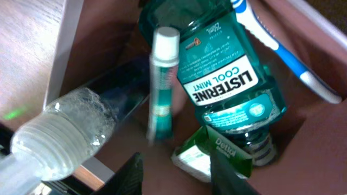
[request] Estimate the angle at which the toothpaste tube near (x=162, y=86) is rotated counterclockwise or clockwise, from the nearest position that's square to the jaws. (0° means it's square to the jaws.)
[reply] CW by 5°
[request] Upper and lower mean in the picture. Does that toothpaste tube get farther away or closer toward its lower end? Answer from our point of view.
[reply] farther away
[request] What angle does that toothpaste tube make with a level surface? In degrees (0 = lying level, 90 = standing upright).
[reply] 14°
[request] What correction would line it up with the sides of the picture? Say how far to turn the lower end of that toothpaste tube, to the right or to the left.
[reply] turn it right by 3°
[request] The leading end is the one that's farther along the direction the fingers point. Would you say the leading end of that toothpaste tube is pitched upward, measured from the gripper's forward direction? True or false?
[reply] false
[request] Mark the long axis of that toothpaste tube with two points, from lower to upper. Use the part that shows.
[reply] (x=159, y=143) and (x=165, y=27)
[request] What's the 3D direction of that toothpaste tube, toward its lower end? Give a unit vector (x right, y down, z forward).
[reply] x=-0.09, y=0.71, z=0.70
